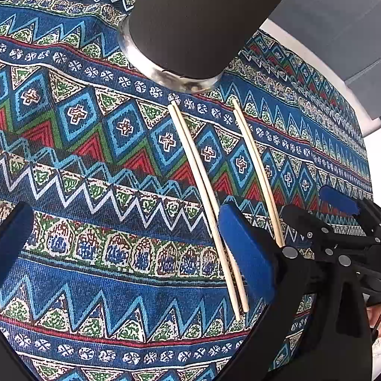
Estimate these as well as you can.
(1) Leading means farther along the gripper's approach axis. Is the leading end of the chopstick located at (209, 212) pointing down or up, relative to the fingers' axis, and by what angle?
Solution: 57° up
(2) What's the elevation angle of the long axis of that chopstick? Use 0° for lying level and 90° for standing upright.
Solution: 1°
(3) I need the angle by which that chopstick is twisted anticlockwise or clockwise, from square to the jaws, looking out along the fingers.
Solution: 20° anticlockwise
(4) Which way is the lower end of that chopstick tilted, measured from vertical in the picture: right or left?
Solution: right
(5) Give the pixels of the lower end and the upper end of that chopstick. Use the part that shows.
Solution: (237, 320) and (169, 104)
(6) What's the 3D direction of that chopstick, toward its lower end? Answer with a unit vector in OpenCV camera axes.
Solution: [0.33, 0.94, 0.01]
